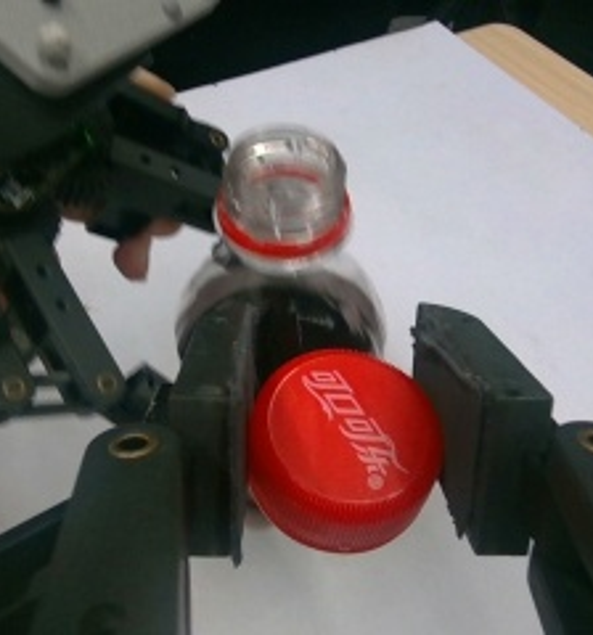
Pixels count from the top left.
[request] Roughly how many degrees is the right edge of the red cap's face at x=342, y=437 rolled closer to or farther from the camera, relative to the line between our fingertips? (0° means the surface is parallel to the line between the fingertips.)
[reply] Farther by 3 deg
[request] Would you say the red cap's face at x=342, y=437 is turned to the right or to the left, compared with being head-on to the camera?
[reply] Right
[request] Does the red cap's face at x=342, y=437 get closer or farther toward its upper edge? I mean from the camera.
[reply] Farther
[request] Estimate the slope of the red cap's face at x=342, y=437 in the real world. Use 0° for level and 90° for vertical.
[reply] 4 deg
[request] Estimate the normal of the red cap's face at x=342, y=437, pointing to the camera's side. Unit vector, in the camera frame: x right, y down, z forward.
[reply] (0.07, -0.61, -0.79)
